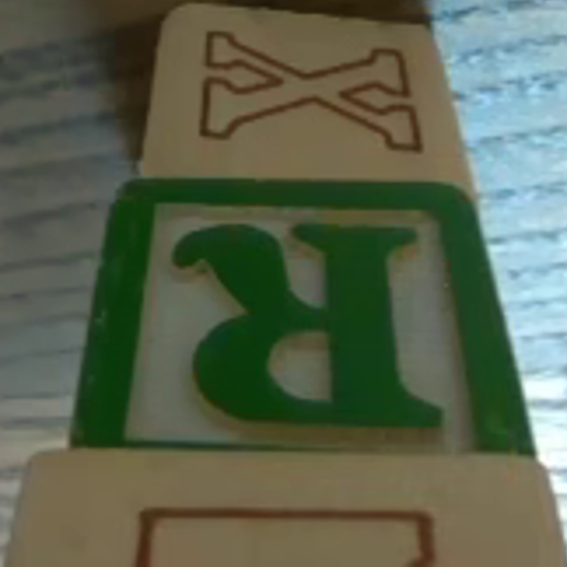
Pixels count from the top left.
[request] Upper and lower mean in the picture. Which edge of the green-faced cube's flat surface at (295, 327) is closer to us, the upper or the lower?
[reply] the lower edge
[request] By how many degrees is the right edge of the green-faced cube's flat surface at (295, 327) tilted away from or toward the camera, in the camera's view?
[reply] away from the camera by 3 degrees
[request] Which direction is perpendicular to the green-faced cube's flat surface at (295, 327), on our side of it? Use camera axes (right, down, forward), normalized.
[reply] x=0.03, y=-0.74, z=-0.67
